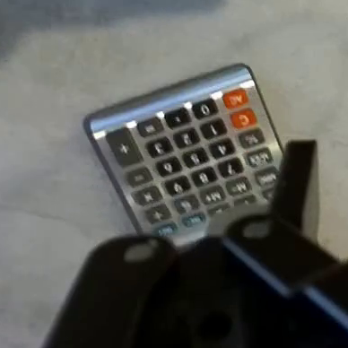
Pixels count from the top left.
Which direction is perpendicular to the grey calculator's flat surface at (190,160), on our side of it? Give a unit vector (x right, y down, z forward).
[-0.05, 0.46, -0.89]
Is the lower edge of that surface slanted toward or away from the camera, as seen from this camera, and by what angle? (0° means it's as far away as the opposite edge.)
26° away from the camera
